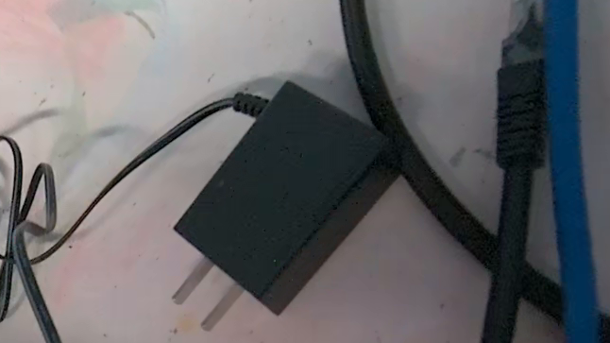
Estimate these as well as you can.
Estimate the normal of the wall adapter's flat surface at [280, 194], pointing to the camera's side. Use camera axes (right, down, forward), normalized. (-0.24, -0.37, -0.90)
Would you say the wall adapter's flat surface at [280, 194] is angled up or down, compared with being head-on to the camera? Up.
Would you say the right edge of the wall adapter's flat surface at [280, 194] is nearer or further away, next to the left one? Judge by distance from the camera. Nearer.
